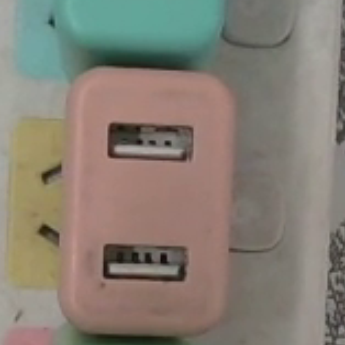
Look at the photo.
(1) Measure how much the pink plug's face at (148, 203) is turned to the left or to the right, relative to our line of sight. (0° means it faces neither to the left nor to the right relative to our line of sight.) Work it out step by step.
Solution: Normal (right, down, forward): [0.09, -0.09, -0.99]
Result: 4° right.
